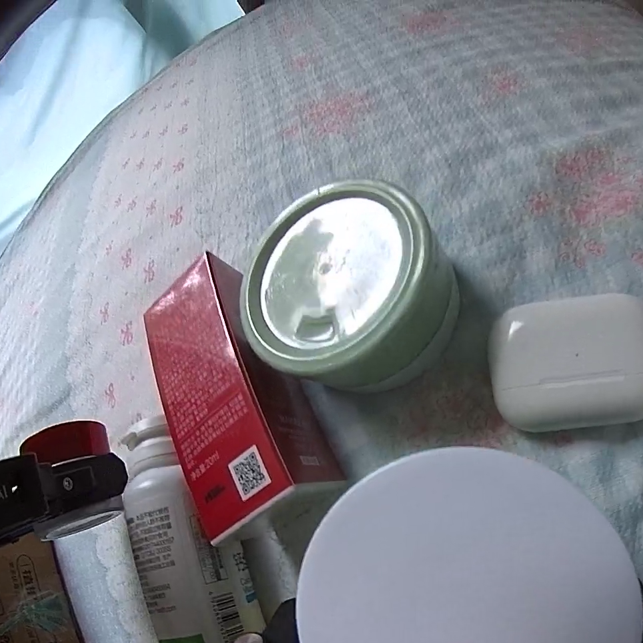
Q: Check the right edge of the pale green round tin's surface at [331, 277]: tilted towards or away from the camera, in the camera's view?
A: Towards
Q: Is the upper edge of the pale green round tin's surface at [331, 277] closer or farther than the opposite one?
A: Farther
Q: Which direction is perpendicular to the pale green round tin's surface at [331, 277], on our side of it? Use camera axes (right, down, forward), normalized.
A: (-0.52, -0.29, -0.80)
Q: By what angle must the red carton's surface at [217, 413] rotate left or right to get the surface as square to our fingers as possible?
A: Turn it 6 degrees right
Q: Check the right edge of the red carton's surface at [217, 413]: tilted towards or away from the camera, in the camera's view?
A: Towards
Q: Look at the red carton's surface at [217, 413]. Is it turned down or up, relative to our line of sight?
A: Up
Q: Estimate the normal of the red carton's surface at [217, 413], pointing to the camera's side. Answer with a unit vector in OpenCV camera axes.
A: (-0.45, -0.33, -0.83)
